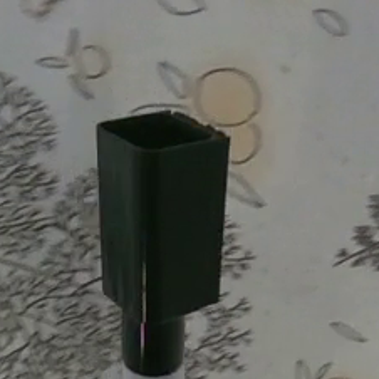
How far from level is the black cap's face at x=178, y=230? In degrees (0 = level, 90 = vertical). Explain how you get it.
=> Normal (right, down, forward): (0.50, 0.31, -0.81)
Up: (-0.13, 0.10, -0.99)
Result: 40 degrees
